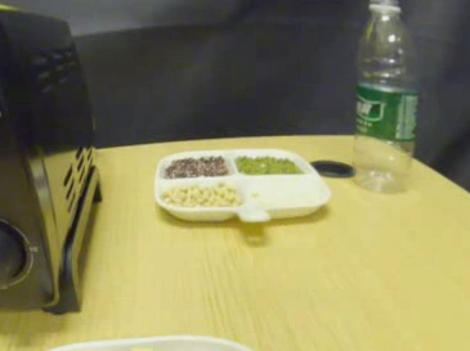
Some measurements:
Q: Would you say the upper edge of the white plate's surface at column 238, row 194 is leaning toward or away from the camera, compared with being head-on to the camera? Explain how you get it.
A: Normal (right, down, forward): [-0.02, -0.91, -0.42]
Result: away
